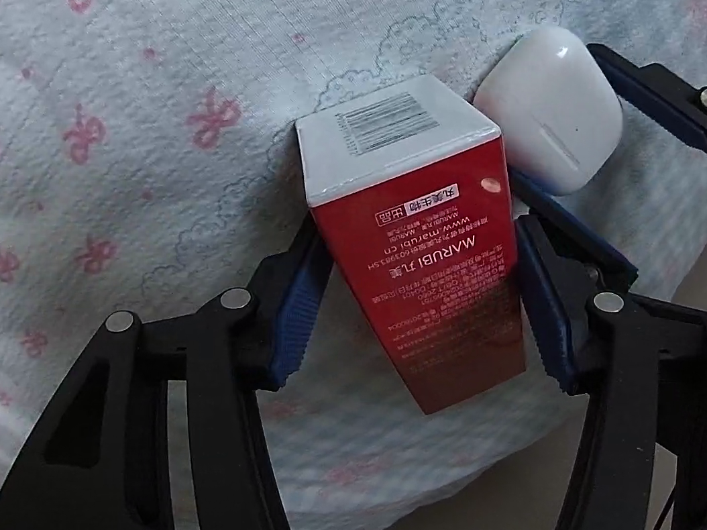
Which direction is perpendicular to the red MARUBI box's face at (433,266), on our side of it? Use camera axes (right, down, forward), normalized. [0.17, 0.62, -0.77]
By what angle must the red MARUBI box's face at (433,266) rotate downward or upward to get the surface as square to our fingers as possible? Turn it 4° up
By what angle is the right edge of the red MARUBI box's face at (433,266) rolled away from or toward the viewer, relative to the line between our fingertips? 18° away
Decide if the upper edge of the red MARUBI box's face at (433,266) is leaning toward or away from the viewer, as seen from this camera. Toward
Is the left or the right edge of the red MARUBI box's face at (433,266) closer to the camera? Left
